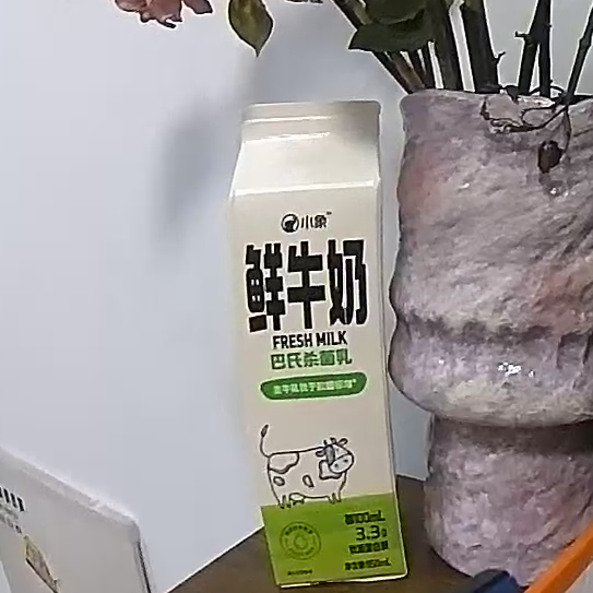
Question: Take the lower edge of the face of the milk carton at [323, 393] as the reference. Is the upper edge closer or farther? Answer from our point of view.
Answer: closer

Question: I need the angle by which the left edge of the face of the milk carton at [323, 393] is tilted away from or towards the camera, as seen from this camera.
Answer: 3 degrees away from the camera

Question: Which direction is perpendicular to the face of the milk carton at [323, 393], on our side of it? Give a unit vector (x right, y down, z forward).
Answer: (-0.10, 0.21, -0.97)

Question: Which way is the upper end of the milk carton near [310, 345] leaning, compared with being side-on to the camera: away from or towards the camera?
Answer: towards the camera

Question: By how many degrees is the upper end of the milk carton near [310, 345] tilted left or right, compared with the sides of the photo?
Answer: 5 degrees left

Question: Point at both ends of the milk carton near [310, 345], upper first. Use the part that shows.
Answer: [303, 102] and [346, 584]

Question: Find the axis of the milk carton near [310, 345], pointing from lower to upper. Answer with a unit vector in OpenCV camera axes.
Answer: (-0.09, -0.98, -0.18)

